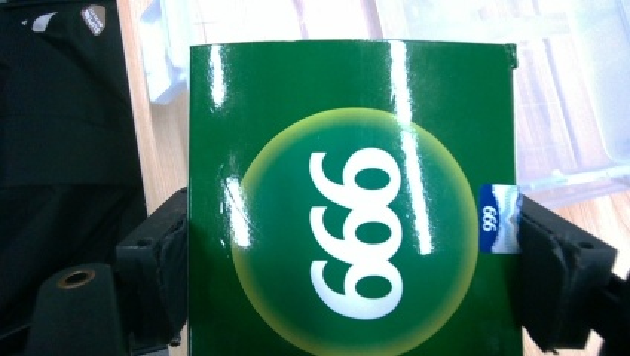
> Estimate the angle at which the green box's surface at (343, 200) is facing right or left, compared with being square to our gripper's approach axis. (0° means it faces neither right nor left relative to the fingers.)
0°.
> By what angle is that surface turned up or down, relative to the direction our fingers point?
18° up.
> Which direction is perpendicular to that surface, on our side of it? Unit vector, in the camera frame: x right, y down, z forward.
(0.02, 0.00, -1.00)
